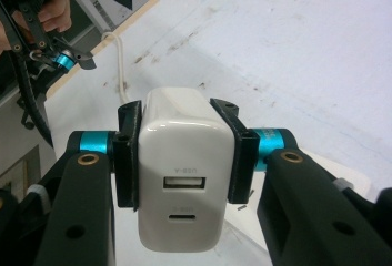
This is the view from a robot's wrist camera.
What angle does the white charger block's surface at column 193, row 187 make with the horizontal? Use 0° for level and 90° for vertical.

60 degrees

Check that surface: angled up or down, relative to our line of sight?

Down

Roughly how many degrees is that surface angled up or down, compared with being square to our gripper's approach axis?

1 degree down

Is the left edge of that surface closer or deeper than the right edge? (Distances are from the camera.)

Closer

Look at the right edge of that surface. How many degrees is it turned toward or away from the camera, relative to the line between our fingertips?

0 degrees

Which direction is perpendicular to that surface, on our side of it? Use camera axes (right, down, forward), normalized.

[0.16, 0.32, -0.93]

